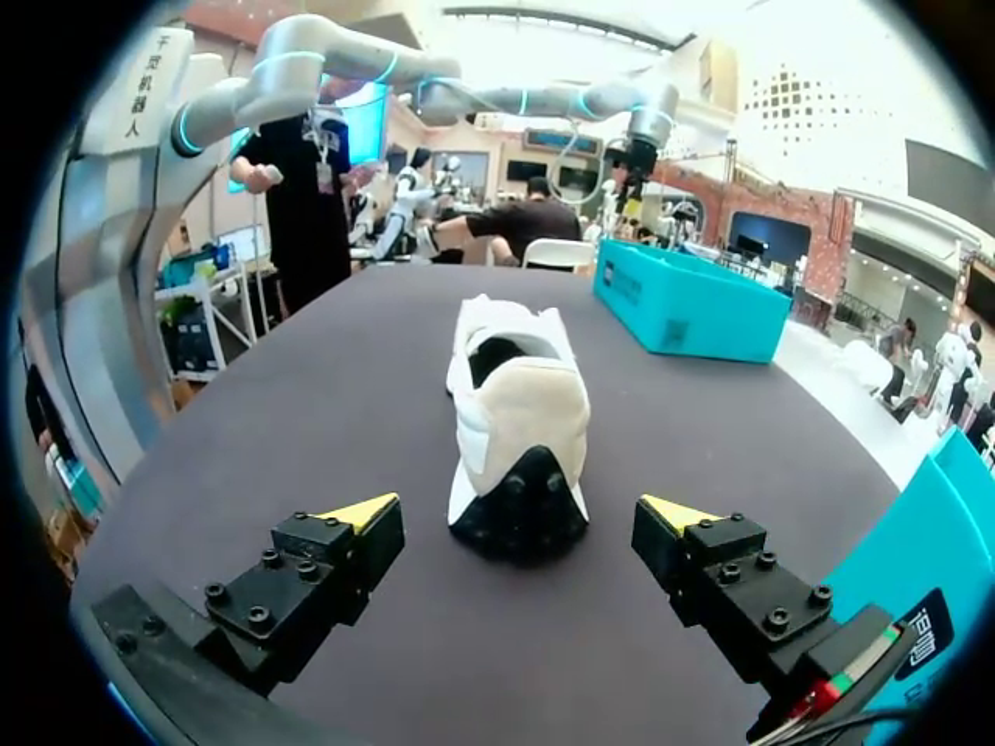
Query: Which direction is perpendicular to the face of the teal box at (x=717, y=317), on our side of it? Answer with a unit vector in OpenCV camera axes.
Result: x=-0.01, y=0.48, z=-0.88
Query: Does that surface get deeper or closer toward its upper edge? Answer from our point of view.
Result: Closer.
